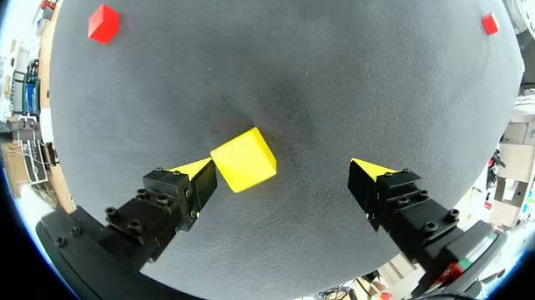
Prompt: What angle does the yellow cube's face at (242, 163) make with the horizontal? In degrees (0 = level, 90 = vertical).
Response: 3°

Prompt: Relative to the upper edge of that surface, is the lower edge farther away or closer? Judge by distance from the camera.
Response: Farther away

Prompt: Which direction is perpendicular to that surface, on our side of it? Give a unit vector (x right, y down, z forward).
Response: x=0.01, y=0.23, z=-0.97

